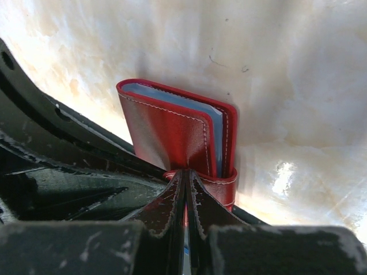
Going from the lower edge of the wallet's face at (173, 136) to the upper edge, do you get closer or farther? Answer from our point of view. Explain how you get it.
Normal (right, down, forward): (-0.59, 0.50, -0.63)
Result: closer

